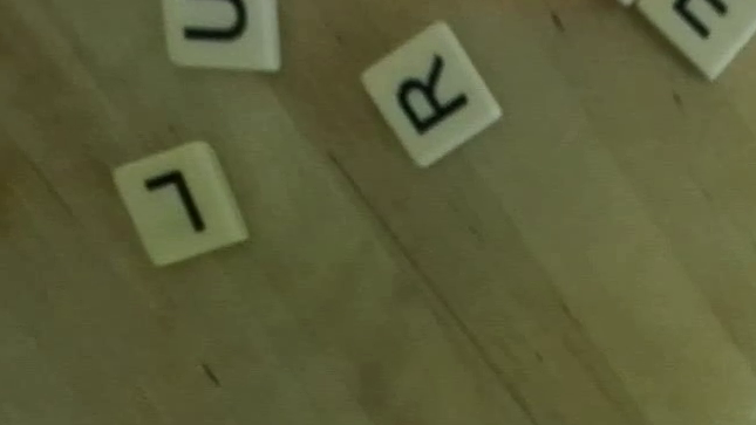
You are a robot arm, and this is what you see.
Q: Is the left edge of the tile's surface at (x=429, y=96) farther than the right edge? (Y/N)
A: Y
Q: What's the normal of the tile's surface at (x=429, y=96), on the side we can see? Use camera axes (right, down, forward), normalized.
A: [-0.32, 0.03, -0.95]
